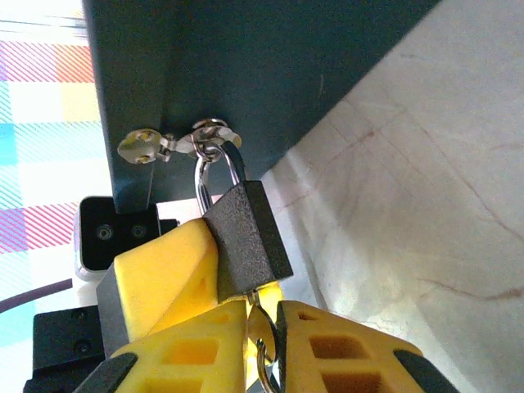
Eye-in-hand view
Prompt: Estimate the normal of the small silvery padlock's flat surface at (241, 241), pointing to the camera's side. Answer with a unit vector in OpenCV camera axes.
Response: [-0.75, 0.04, -0.66]

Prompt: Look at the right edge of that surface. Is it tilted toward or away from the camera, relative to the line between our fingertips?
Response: toward the camera

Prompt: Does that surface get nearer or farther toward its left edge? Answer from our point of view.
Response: farther

